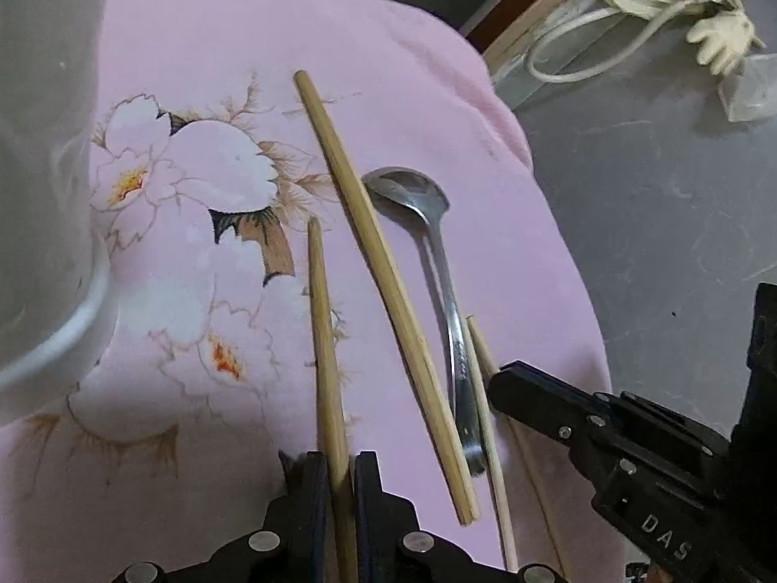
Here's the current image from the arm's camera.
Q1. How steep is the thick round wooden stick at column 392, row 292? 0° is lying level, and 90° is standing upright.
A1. 0 deg

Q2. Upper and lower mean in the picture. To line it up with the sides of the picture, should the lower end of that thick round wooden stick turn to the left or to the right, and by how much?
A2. Turn it 21 deg left

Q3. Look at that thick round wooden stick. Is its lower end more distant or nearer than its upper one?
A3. Nearer

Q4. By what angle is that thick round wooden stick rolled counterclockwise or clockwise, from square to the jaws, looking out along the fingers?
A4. 20 deg CCW

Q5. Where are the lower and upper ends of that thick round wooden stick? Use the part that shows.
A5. column 470, row 522 and column 296, row 72

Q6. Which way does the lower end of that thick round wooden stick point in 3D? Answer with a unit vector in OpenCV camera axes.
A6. (0.34, 0.90, -0.26)

